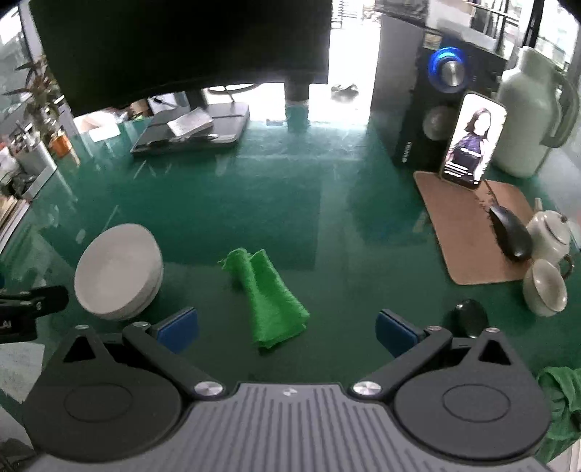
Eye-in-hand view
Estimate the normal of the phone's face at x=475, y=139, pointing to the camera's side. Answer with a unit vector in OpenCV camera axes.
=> [-0.30, 0.70, -0.65]
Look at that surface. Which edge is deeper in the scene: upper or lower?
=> Lower.
